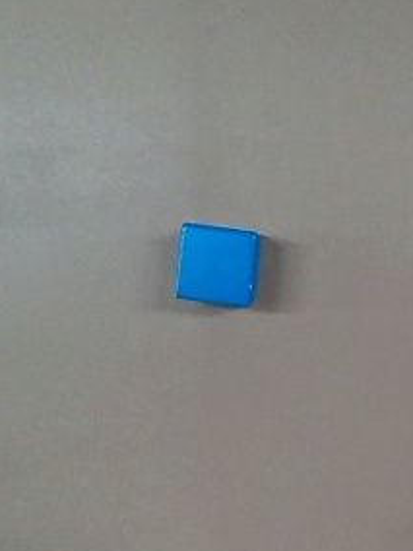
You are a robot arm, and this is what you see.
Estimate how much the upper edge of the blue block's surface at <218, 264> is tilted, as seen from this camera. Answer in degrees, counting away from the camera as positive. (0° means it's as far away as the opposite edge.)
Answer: -3
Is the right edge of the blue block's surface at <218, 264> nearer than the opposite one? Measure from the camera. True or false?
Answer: True.
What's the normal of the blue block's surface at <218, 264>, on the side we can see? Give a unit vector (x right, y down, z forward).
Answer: (-0.17, 0.07, -0.98)
